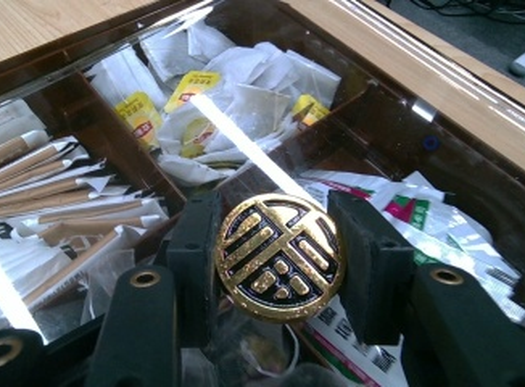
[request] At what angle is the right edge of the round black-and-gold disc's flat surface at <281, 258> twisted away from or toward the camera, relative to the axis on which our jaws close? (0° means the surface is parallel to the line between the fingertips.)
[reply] Toward the camera by 1°.
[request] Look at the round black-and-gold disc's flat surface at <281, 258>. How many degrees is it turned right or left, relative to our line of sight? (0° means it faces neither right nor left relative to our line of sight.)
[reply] Right by 5°.
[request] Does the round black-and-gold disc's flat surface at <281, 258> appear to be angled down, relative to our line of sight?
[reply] No.
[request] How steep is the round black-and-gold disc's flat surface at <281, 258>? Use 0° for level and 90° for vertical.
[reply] 3°.
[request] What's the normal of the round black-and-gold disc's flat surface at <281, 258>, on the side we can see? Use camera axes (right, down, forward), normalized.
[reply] [0.04, -0.55, -0.83]
